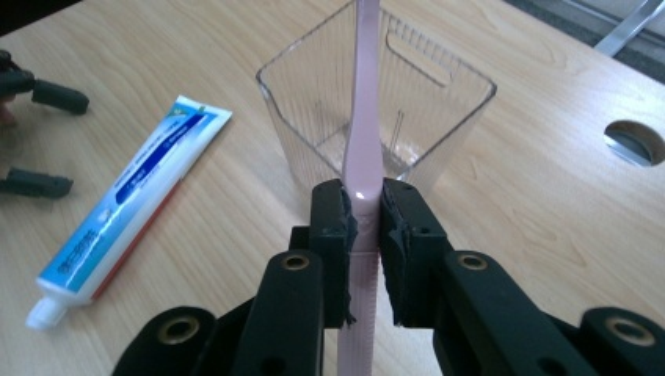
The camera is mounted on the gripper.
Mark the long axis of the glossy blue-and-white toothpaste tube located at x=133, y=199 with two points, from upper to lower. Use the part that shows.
x=212, y=98 and x=32, y=327
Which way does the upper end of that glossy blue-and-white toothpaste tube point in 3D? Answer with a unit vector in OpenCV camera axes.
[0.34, -0.79, 0.51]
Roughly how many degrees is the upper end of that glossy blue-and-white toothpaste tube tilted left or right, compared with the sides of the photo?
38 degrees right
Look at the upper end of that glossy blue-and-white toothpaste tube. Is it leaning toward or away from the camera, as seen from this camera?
Away
